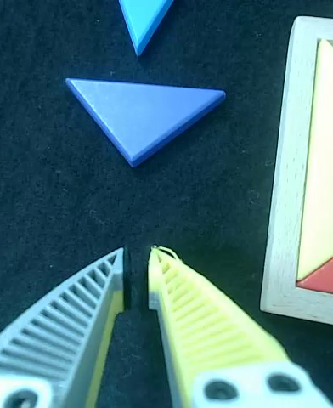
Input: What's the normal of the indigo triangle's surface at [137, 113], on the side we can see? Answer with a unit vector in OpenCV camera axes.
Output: x=-0.04, y=-0.22, z=-0.98
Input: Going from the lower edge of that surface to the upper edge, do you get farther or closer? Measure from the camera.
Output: farther
